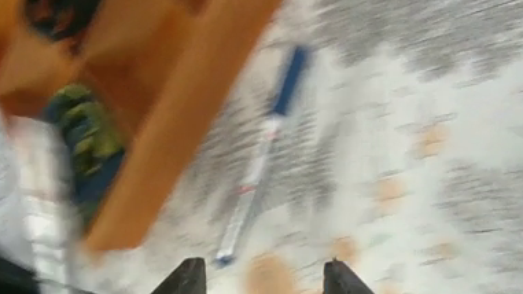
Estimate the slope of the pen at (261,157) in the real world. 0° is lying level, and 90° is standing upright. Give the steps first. Ends: upper (302,45); lower (221,268)
Axis, lower to upper (right, down, forward): (0.33, -0.90, -0.27)
Up: (-0.63, -0.06, -0.78)
Result: 3°
